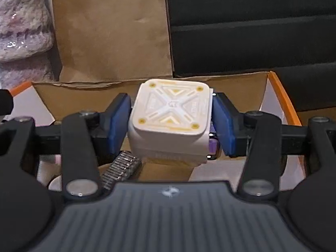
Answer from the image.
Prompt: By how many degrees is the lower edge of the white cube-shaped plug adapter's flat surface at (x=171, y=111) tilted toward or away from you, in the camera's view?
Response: Toward by 35°.

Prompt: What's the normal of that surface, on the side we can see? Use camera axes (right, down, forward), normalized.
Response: (0.03, -0.53, -0.85)

